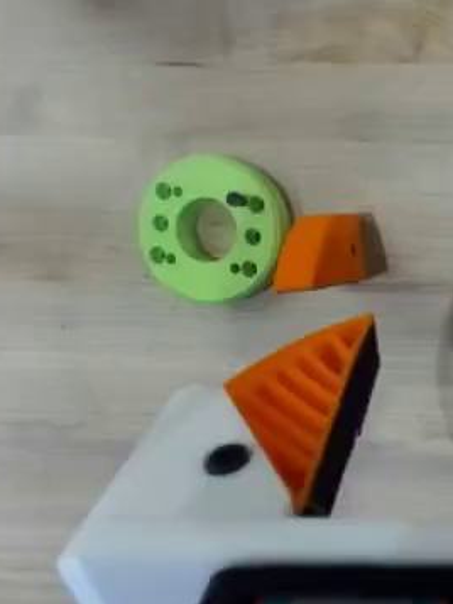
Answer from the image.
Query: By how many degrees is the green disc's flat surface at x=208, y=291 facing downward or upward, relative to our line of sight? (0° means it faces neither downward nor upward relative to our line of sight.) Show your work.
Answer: Normal (right, down, forward): x=-0.48, y=0.09, z=-0.87
Result: Down by 5°
